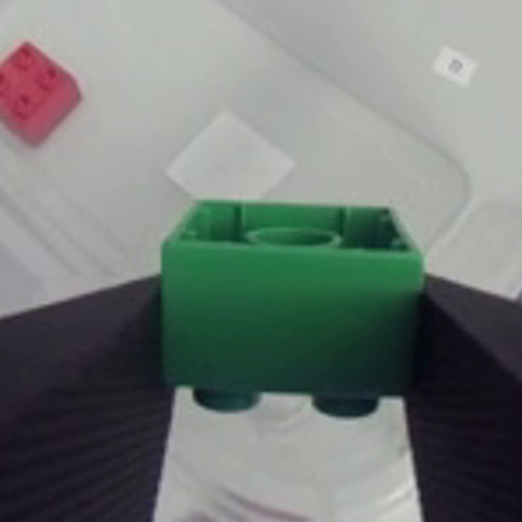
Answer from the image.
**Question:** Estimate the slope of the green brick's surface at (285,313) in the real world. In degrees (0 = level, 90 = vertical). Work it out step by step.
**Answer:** Normal (right, down, forward): x=-0.06, y=0.25, z=-0.97
Up: x=0.00, y=-0.28, z=-0.96
Result: 31 degrees

